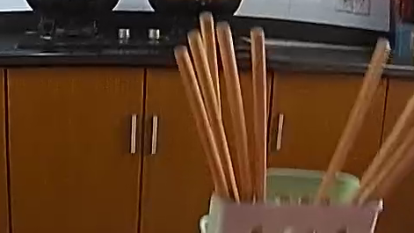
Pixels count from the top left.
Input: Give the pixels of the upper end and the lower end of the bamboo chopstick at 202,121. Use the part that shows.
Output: 179,46 and 223,198
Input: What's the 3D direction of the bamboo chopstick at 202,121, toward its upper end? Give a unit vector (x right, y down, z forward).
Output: (-0.22, -0.77, -0.59)
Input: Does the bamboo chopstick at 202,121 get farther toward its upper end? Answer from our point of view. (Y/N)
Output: N
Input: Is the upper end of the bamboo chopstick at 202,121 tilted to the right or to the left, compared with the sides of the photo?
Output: left
